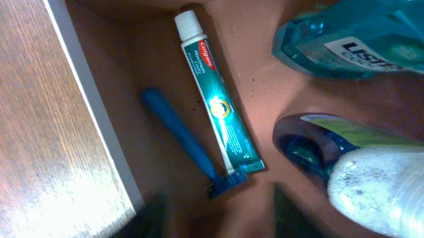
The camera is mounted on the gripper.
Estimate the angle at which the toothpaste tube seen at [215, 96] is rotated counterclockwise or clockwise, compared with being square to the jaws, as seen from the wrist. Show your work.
Ends: upper [181, 13]; lower [246, 174]
Axis, lower to upper (right, down, forward): [-0.37, -0.89, -0.27]
Fingers: [0.00, -0.42, 0.91]
Result: 22 degrees counterclockwise
